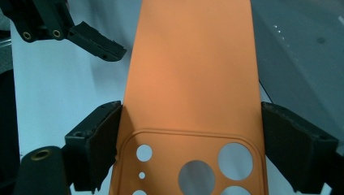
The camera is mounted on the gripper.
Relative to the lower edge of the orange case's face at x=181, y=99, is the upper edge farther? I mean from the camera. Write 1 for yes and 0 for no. 1
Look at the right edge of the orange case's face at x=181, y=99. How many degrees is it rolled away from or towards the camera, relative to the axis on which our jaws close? towards by 2°
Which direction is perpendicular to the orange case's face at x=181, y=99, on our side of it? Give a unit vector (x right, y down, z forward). x=-0.02, y=-0.36, z=-0.93
